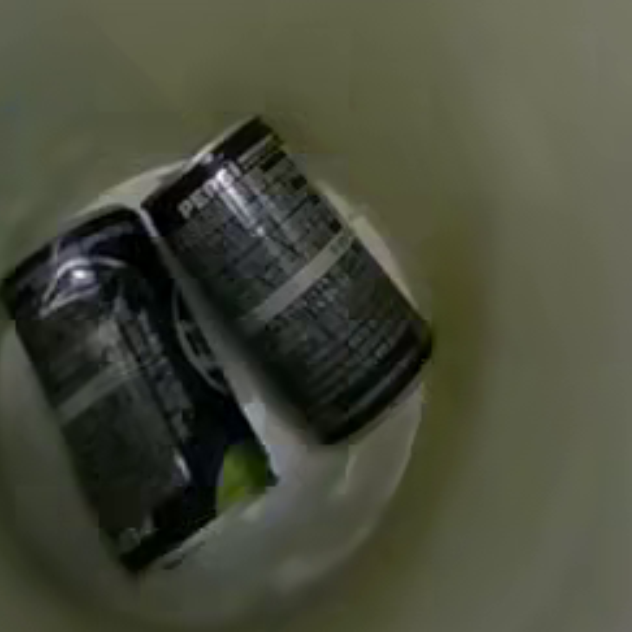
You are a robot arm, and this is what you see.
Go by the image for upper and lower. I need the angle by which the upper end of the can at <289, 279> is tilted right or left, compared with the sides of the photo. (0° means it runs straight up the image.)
36° left
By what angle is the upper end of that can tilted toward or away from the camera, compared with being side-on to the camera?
7° toward
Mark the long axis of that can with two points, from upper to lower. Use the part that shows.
<199, 154> and <384, 412>
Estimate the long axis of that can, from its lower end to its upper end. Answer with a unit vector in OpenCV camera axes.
(-0.61, -0.78, -0.15)
